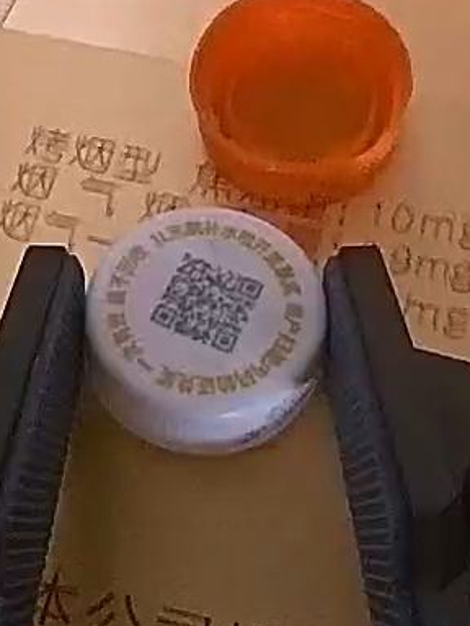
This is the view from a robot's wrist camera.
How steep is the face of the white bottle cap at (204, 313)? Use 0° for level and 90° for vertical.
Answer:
4°
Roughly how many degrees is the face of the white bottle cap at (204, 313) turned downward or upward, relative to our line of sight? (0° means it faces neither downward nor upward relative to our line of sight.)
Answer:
25° upward
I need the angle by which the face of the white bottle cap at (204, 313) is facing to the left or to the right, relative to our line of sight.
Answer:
1° to the right
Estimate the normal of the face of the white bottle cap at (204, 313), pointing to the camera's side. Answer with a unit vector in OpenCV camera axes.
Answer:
x=0.04, y=-0.43, z=-0.90
